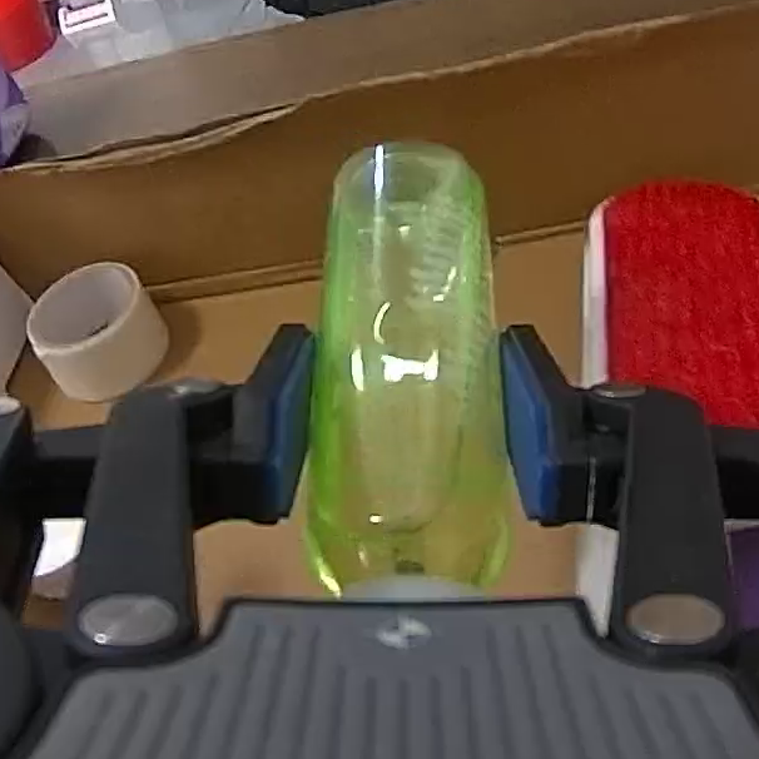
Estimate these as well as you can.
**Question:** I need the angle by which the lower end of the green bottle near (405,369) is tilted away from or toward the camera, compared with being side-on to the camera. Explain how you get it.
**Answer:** Ends: lower (403,597); upper (408,140)
Axis, upper to lower (right, down, forward): [-0.03, 0.82, -0.58]
Result: 38° toward

